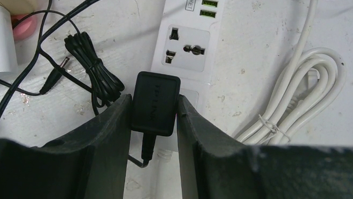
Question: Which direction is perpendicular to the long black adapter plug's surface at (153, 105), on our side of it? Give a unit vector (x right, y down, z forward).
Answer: [0.17, -0.16, -0.97]

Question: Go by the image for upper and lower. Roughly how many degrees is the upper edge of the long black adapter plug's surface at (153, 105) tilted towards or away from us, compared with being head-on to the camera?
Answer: Away by 8°

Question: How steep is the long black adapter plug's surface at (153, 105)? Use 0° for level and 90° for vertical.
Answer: 15°

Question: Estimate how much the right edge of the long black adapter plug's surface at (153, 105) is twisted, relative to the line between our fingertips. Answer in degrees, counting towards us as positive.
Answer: -7

